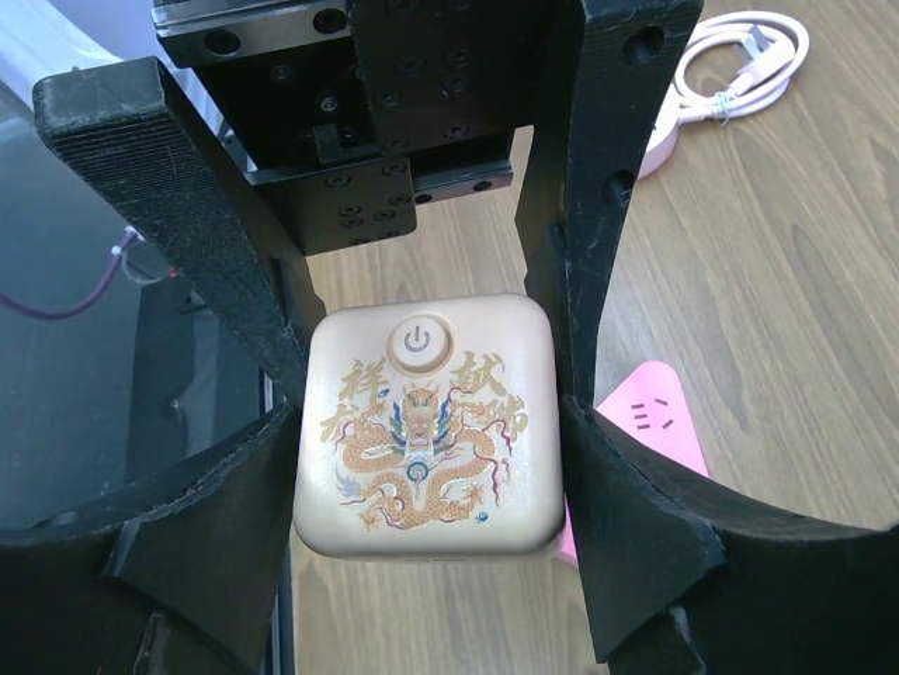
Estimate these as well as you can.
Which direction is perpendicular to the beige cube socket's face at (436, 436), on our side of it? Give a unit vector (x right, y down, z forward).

[-0.17, -0.39, -0.91]

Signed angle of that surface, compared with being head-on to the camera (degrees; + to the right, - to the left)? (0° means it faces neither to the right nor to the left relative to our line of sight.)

-12

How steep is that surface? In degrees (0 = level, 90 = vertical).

6°

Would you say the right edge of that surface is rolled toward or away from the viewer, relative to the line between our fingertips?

toward

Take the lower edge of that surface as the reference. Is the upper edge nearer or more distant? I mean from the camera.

more distant

